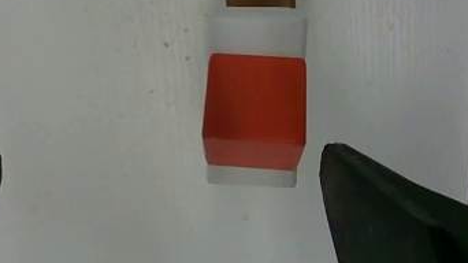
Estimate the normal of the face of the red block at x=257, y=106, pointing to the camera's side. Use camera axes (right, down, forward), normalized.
x=-0.02, y=-0.12, z=-0.99
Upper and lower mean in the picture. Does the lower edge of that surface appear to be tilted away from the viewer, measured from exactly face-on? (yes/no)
No.
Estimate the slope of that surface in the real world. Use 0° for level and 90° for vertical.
31°.
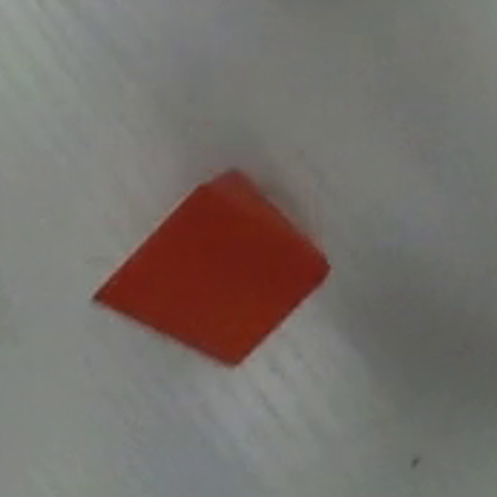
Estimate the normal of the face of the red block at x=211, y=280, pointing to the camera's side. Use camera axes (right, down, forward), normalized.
x=0.35, y=0.57, z=-0.74
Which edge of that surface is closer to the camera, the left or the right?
The left edge.
